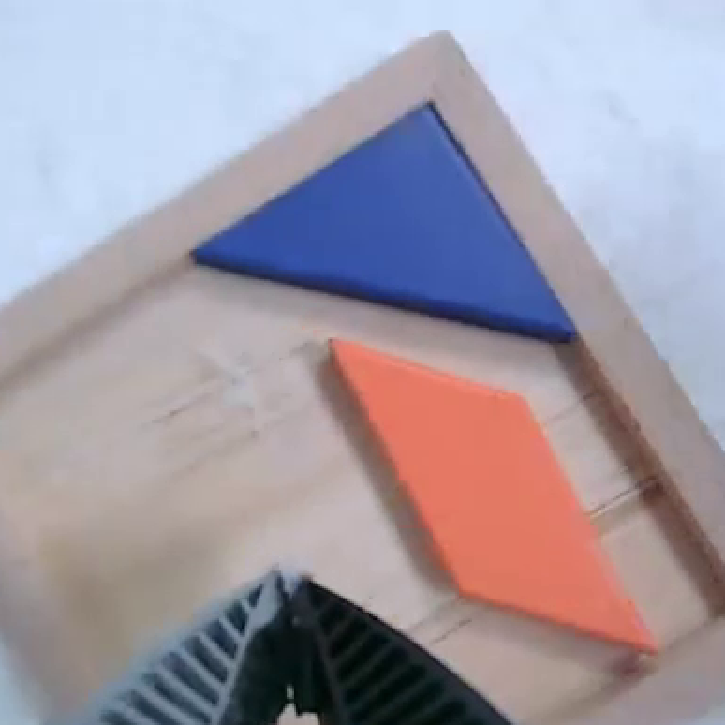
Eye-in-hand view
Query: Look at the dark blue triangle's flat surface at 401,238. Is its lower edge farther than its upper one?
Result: No
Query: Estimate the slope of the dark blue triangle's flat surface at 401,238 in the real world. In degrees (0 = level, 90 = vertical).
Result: 3 deg
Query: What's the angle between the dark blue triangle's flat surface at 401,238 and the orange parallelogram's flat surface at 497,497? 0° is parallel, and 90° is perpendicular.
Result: 4 deg
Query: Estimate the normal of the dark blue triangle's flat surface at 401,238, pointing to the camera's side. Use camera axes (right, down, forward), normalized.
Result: x=-0.02, y=-0.19, z=-0.98
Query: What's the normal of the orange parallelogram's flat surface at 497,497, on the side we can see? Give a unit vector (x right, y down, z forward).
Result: x=-0.02, y=-0.12, z=-0.99
